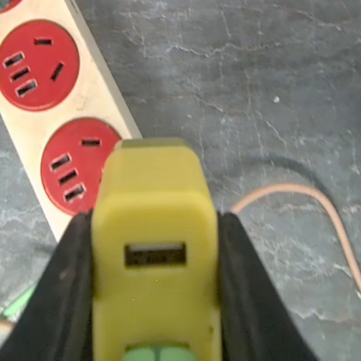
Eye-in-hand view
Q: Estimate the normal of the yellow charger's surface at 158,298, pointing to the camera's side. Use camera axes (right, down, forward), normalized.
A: (0.04, 0.31, -0.95)
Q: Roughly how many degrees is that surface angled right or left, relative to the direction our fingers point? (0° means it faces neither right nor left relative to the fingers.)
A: 1 degree left
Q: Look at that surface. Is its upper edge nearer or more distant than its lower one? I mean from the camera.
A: Nearer
